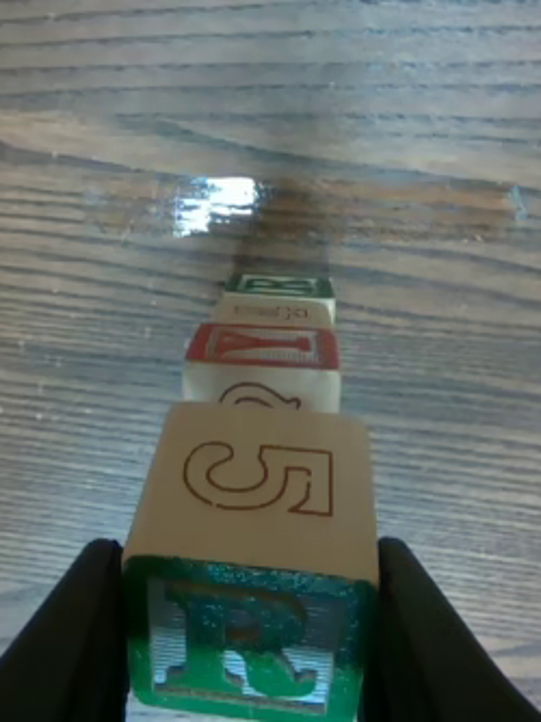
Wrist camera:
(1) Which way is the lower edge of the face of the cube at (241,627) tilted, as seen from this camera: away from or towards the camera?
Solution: Away from the camera
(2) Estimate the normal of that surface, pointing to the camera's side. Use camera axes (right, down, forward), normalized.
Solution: x=-0.07, y=0.37, z=-0.93
